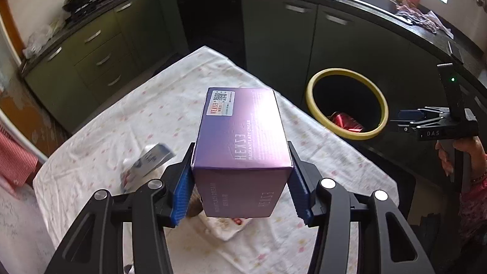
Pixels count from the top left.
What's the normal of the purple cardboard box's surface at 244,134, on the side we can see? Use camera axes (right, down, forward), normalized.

[0.04, -0.68, -0.73]

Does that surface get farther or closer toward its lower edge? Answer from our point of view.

Closer

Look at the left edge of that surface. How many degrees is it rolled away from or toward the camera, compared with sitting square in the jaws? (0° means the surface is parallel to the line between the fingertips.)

1° toward

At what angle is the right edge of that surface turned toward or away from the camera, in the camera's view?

4° away

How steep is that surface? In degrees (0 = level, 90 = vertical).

13°

